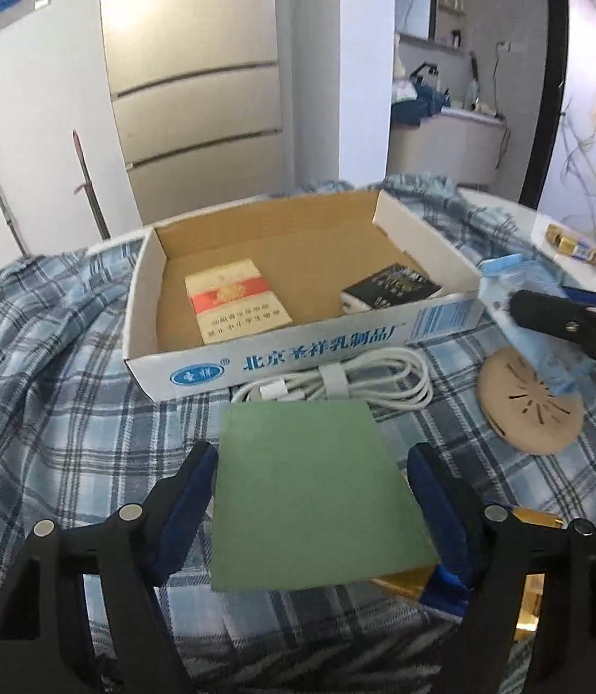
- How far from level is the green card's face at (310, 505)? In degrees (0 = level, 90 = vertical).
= 17 deg
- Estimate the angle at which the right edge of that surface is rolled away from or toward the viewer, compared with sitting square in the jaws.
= 5 deg away
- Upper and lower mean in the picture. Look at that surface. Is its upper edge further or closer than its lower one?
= Further
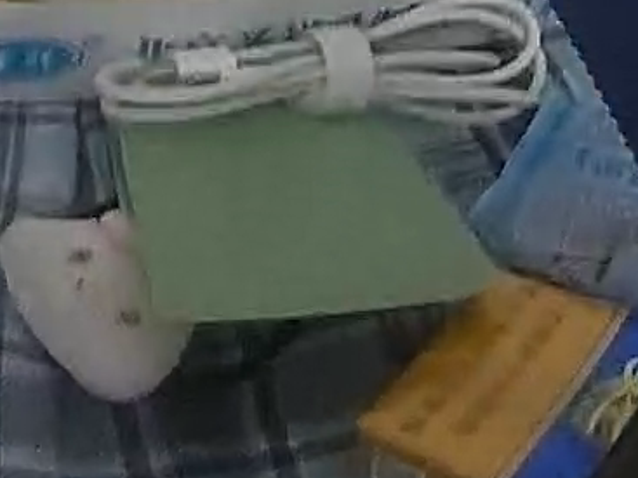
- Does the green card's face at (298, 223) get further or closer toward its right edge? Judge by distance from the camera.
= Further
